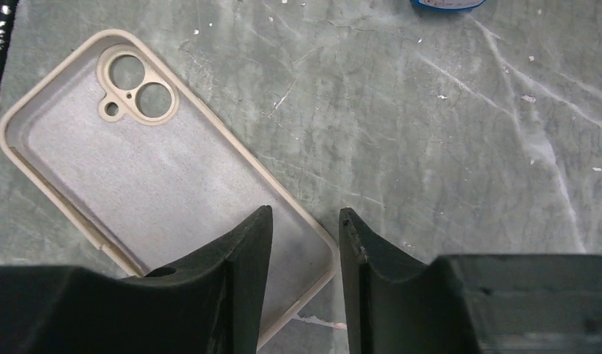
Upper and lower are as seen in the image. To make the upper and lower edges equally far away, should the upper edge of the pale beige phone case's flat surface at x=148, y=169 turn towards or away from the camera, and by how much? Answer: turn it away from the camera by 2°
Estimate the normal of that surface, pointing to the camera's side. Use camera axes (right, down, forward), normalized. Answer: (-0.01, 0.06, -1.00)
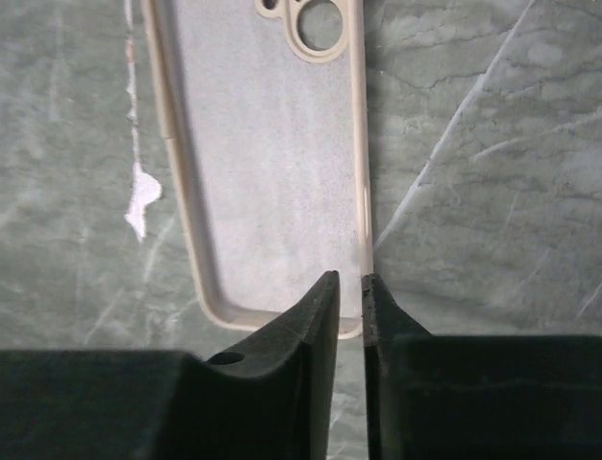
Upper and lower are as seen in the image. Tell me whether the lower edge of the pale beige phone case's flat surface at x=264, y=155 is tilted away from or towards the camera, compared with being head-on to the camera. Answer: away from the camera
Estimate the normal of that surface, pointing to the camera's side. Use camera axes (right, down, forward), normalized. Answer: (-0.38, 0.32, -0.87)
